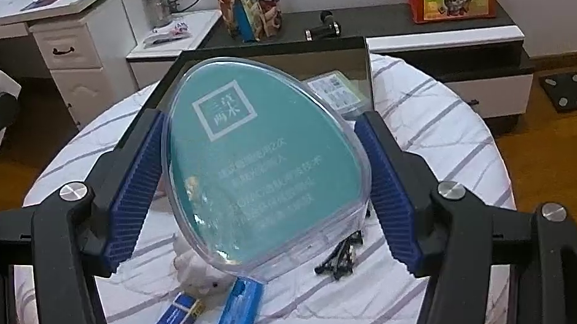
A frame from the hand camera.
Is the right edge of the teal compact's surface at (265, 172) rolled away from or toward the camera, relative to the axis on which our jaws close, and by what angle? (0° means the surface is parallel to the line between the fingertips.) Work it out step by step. Normal (right, down, forward): [-0.13, -0.26, -0.96]
Line between the fingertips: [1.00, -0.01, 0.08]
Result: 11° toward the camera
